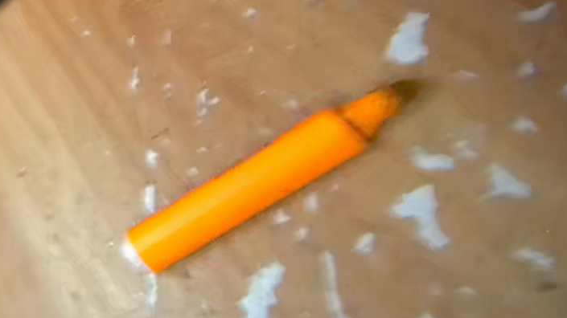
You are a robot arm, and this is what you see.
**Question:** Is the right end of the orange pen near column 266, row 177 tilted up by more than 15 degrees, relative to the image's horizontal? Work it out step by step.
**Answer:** Ends: right column 412, row 87; left column 137, row 257
Result: Yes.

